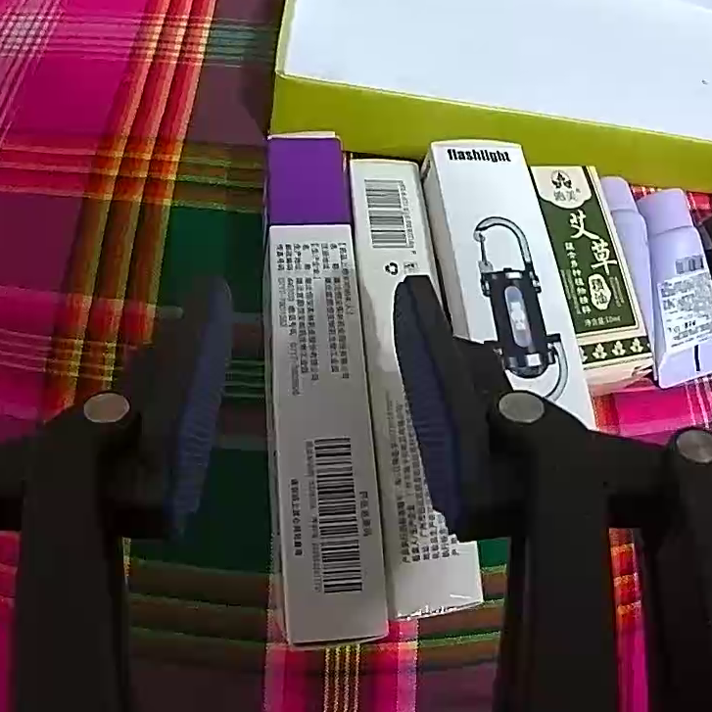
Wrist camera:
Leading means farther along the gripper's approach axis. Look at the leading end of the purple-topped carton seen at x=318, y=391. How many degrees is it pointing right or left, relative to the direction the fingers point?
4° left
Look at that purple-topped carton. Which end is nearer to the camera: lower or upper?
lower
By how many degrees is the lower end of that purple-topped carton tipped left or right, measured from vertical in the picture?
3° right
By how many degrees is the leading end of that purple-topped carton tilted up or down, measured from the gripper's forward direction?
36° up
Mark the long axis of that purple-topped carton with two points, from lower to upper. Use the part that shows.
x=334, y=644 and x=303, y=133
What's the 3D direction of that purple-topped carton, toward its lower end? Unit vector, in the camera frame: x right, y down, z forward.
[0.09, 0.95, -0.30]
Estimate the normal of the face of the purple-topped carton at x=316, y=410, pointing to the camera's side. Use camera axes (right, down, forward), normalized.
[0.15, -0.31, -0.94]
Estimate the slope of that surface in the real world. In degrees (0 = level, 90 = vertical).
0°
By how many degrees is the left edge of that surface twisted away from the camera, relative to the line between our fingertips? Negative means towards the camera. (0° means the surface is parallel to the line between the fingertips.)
-4
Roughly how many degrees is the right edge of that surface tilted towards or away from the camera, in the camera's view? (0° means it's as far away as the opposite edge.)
6° away
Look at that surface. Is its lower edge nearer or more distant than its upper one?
nearer
